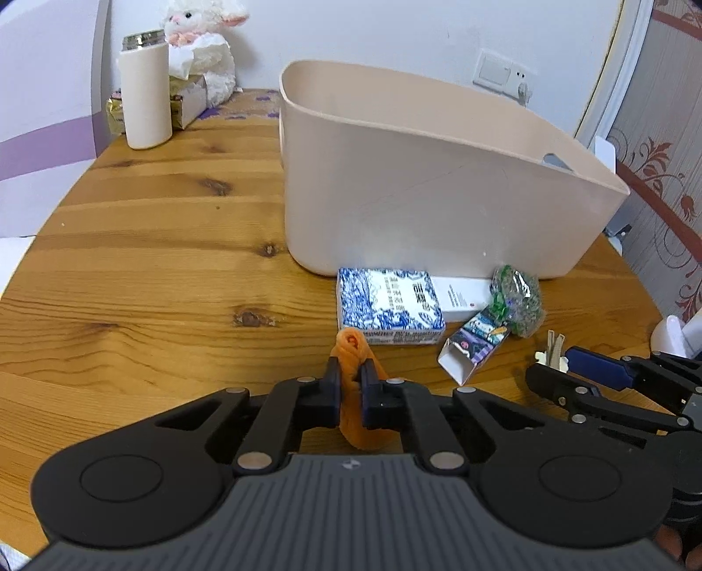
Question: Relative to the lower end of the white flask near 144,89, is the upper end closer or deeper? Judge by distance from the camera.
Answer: Closer.

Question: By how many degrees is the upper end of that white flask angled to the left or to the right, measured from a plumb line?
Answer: 2° to the right.

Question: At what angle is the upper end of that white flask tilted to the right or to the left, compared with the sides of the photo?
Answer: 1° to the left.

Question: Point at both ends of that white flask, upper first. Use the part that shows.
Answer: 145,31 and 148,148

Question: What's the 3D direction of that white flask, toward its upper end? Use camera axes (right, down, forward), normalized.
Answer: [0.22, -0.66, -0.72]

